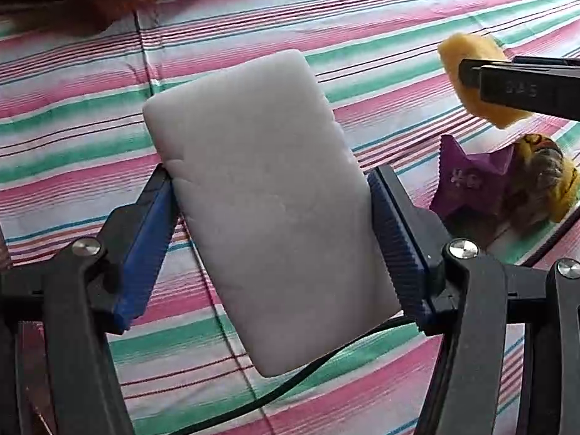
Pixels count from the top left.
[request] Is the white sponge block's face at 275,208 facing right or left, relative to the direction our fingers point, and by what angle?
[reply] 9° right
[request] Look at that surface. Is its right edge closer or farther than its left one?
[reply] farther
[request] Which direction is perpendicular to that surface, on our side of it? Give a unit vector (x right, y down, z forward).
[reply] [0.18, -0.04, -0.98]
